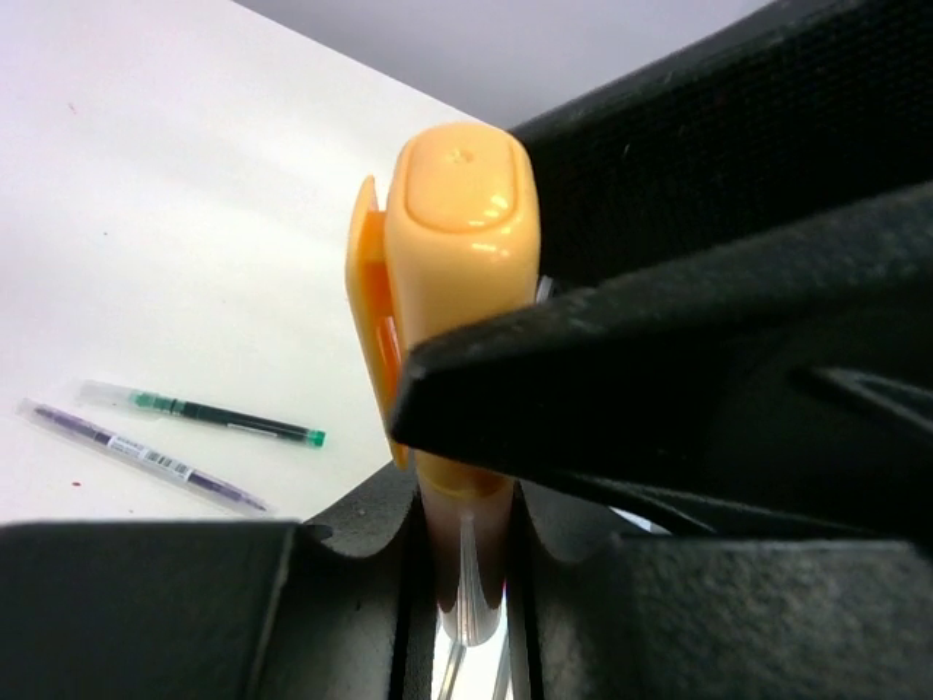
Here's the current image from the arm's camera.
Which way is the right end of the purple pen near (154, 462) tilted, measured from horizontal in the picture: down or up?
down

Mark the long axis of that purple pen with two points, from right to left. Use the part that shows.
(268, 510) and (22, 405)

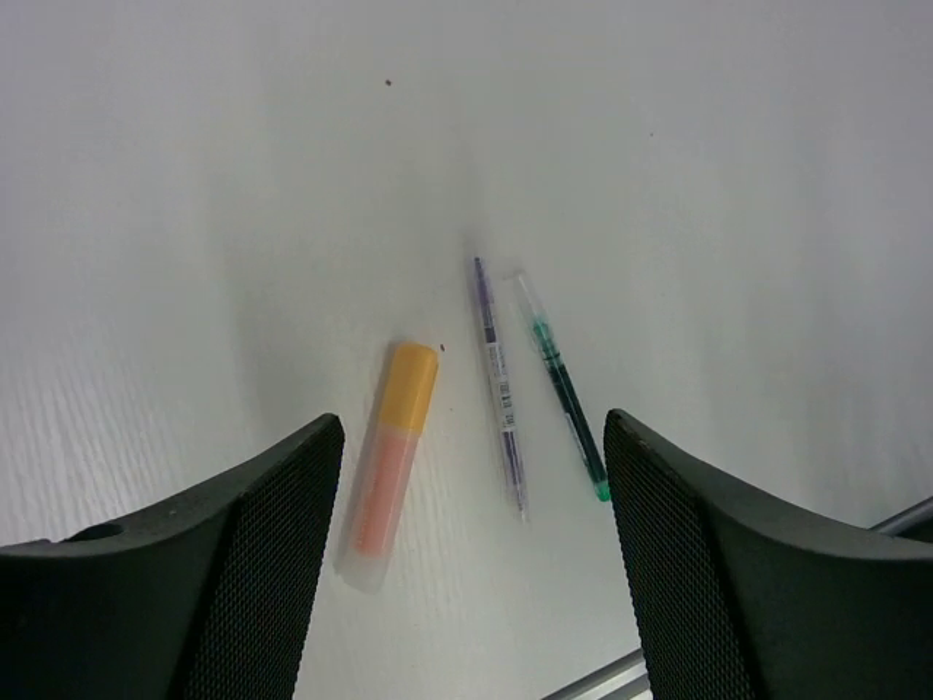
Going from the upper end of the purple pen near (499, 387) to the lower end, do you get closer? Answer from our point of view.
no

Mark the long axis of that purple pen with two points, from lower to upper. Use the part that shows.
(523, 520) and (476, 257)

